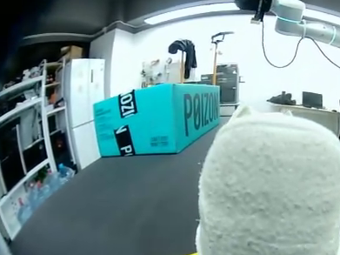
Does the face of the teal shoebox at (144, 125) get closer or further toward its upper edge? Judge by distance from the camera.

closer

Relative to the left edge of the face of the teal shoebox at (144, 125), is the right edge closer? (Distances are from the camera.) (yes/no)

yes

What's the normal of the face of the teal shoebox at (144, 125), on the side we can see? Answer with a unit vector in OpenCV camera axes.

[-0.45, 0.20, -0.87]

